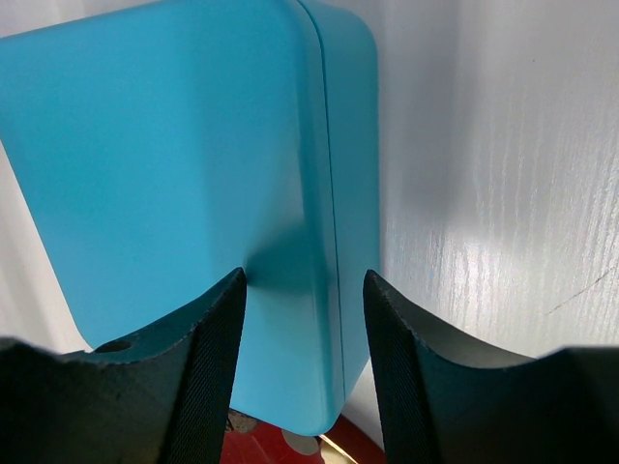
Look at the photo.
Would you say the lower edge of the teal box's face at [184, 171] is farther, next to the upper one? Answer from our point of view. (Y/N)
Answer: Y
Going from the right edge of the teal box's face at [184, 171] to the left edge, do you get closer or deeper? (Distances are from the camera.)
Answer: deeper
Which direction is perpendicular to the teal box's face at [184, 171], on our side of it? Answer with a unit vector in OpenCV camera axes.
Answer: [-0.45, 0.36, -0.82]
